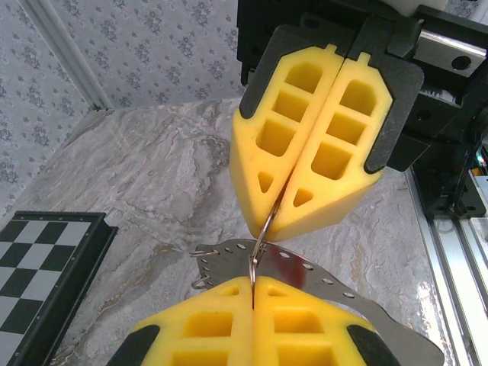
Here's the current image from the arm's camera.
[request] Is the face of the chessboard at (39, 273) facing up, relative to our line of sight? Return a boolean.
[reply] true
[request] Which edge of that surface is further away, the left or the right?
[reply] the left edge
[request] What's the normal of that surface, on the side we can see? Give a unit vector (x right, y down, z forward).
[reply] x=-0.20, y=-0.67, z=-0.72
